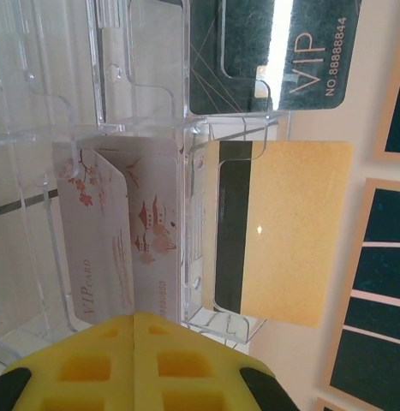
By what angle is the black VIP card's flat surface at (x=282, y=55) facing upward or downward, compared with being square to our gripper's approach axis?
up by 2 degrees
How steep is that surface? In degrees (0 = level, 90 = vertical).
49 degrees
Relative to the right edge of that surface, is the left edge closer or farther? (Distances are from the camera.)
closer
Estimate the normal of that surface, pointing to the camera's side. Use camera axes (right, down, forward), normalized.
(0.19, 0.41, -0.89)
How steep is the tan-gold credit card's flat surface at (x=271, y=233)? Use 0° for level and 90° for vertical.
71 degrees
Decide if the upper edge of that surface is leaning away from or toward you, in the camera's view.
toward
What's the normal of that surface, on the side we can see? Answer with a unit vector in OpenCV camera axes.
(-0.18, 0.38, -0.91)
